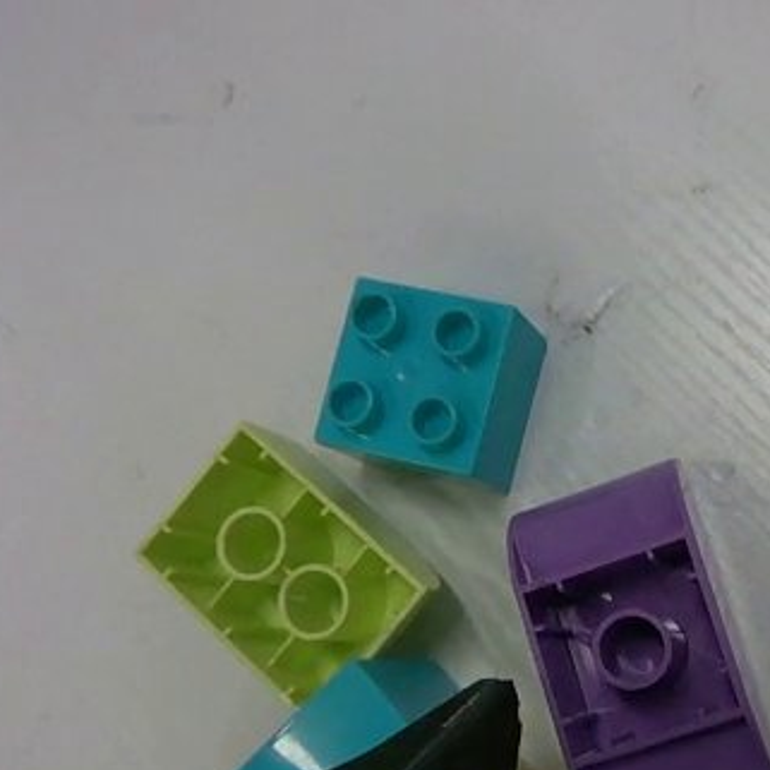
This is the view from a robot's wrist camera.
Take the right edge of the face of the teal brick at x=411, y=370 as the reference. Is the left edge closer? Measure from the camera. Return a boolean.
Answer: false
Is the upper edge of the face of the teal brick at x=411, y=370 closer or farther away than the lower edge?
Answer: farther away
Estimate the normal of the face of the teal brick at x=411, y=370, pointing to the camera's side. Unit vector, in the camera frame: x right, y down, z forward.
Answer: x=-0.43, y=-0.27, z=-0.86
